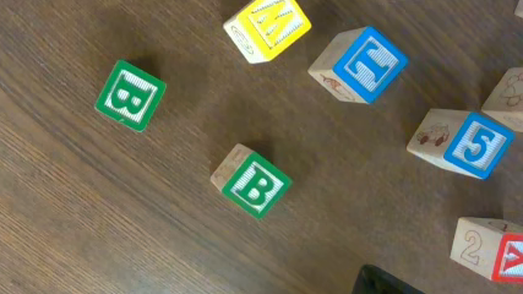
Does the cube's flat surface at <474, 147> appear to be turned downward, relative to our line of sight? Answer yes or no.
yes
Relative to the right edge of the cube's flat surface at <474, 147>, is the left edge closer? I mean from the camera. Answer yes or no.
yes
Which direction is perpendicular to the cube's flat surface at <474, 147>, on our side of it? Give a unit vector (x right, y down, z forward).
(0.30, 0.14, -0.94)
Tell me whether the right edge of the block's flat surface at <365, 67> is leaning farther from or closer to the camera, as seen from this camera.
farther from the camera
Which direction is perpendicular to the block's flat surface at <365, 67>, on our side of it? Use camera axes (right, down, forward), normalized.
(0.31, 0.14, -0.94)
